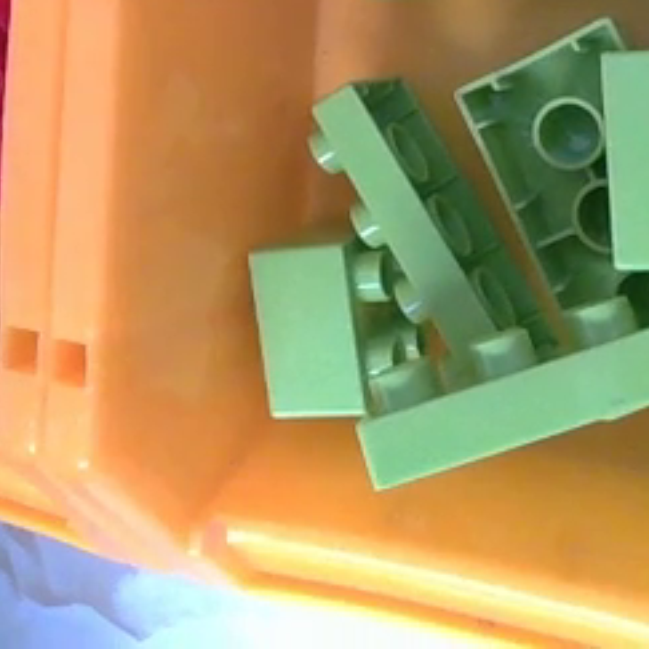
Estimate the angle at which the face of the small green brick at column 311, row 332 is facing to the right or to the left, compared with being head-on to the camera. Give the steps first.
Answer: Normal (right, down, forward): [-0.35, 0.25, -0.91]
Result: left by 22 degrees
